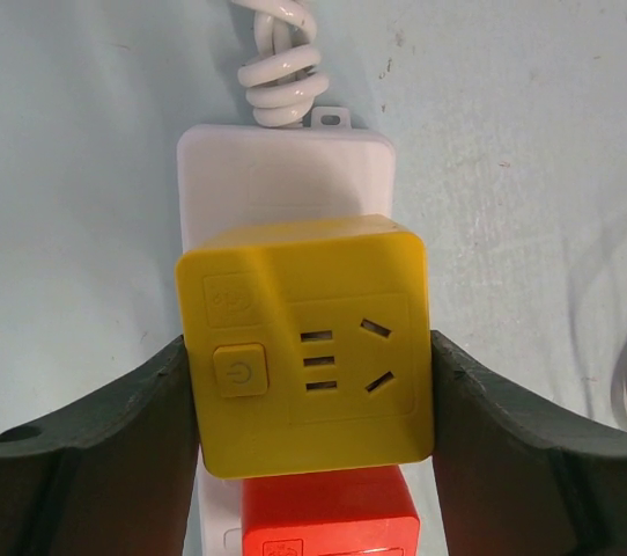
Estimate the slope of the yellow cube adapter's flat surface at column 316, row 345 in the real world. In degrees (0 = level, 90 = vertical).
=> 10°
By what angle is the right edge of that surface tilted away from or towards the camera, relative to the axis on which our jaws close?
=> 2° away from the camera
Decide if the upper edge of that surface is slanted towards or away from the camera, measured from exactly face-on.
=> towards the camera
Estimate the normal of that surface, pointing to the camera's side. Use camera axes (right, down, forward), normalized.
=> [0.01, 0.20, -0.98]
